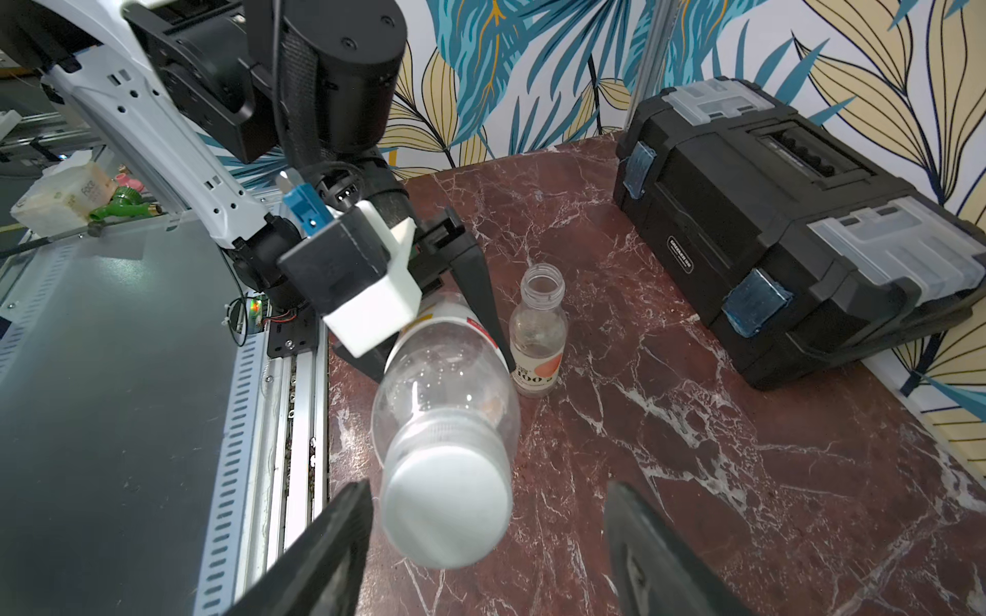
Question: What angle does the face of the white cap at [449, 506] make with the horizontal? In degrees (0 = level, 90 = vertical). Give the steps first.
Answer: Normal (right, down, forward): x=0.08, y=0.16, z=-0.98
Up: x=-0.03, y=-0.57, z=-0.82
Result: 44 deg

